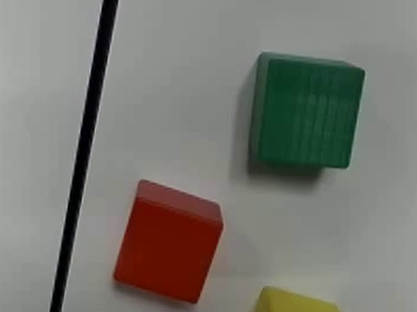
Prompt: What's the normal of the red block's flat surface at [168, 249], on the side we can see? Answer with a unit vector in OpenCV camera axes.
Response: x=0.02, y=0.21, z=-0.98

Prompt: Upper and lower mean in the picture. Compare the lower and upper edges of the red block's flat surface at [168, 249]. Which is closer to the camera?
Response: Upper

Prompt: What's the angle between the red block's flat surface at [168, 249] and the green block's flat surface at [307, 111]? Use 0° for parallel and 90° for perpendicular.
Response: 2°

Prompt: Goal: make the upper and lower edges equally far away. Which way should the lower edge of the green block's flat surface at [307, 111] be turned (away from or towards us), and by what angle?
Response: Turn it towards us by 7°

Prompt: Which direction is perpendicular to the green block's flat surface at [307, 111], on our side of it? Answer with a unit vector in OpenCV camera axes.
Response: x=0.01, y=0.17, z=-0.98

